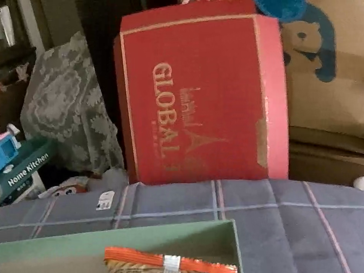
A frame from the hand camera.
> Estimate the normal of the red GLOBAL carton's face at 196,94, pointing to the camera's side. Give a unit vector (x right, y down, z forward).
[-0.25, 0.10, -0.96]
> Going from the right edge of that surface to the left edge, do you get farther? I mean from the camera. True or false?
True.
